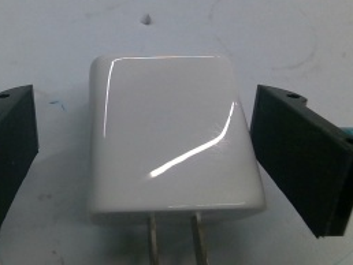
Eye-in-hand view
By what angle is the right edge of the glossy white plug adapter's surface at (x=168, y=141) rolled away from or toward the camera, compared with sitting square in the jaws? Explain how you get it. Normal (right, down, forward): [0.17, -0.39, -0.90]
Line between the fingertips: [0.98, -0.01, 0.19]
Result: 0°.
